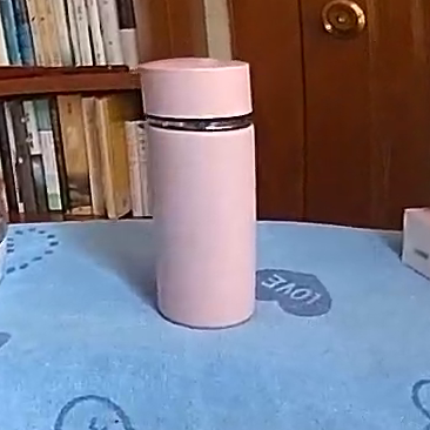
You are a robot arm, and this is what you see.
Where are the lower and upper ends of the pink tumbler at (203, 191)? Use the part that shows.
(211, 327) and (188, 57)
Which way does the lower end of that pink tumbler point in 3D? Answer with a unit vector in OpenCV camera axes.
x=0.04, y=0.95, z=0.30
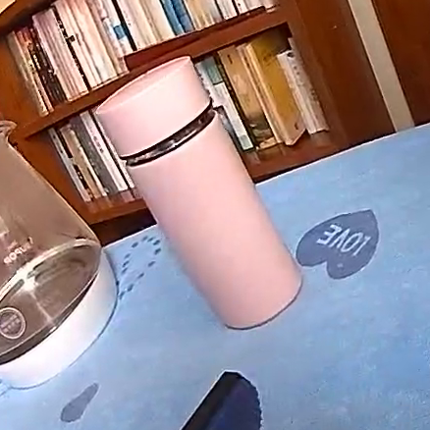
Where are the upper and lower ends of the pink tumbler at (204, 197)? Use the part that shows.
(143, 74) and (273, 316)
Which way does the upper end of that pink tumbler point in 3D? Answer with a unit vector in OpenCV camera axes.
x=-0.46, y=-0.81, z=-0.36
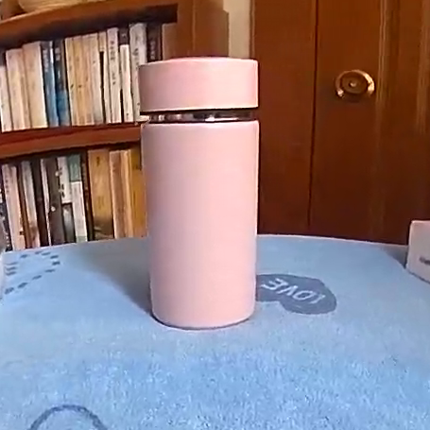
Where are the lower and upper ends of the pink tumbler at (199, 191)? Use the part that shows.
(205, 327) and (194, 57)
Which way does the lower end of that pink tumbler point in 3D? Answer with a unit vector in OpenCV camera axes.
x=0.03, y=0.98, z=0.21
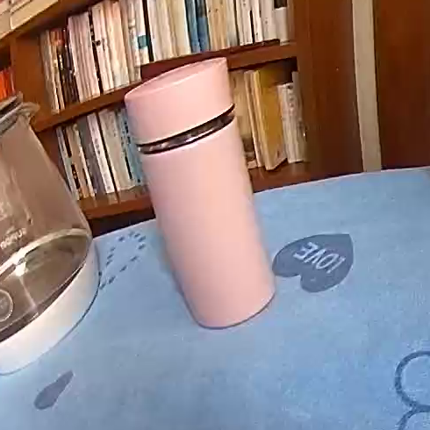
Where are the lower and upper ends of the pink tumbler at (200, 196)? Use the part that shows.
(237, 323) and (176, 68)
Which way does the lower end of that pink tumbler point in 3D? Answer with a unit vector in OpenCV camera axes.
x=0.27, y=0.89, z=0.37
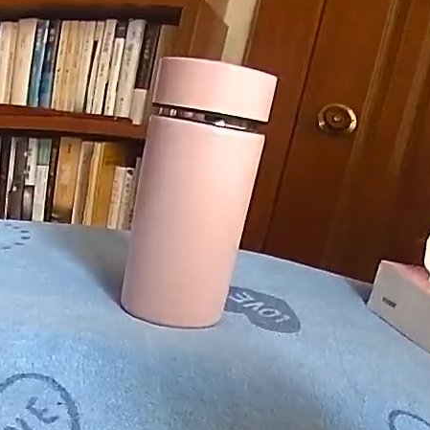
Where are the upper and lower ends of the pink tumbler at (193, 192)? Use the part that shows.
(222, 62) and (165, 325)
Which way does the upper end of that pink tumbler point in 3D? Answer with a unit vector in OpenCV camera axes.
x=0.22, y=-0.96, z=-0.18
